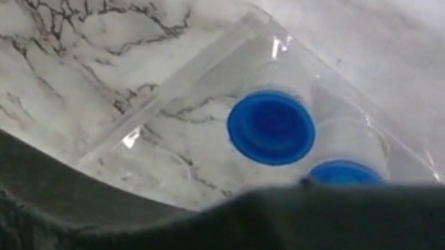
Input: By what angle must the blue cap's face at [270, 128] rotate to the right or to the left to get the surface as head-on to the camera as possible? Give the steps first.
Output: Normal (right, down, forward): [-0.12, 0.12, -0.99]
Result: turn it 4° to the right
